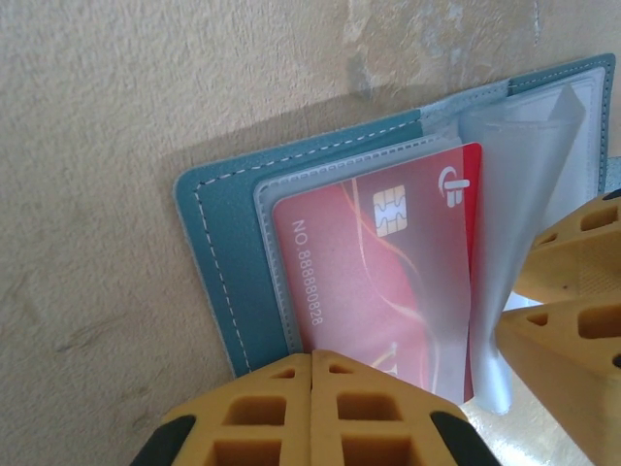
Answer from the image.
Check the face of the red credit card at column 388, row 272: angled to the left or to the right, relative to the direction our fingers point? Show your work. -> Normal (right, down, forward): (0.41, 0.29, -0.86)
Fingers: (0.00, -0.44, 0.90)
Result: right
